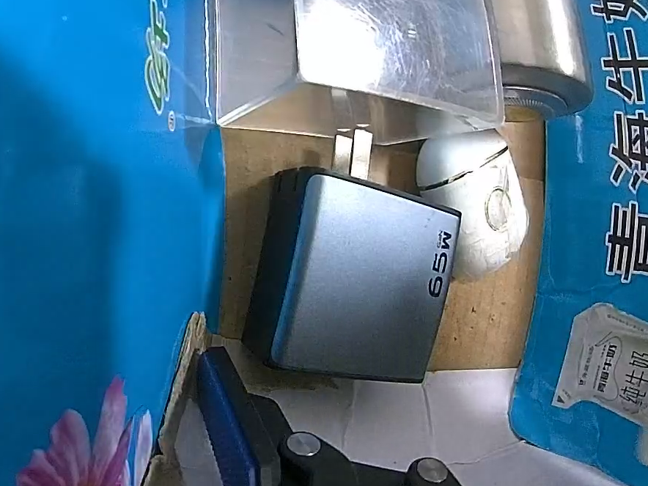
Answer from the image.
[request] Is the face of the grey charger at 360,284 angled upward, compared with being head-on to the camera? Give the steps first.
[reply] Normal (right, down, forward): (0.42, 0.10, -0.90)
Result: No.
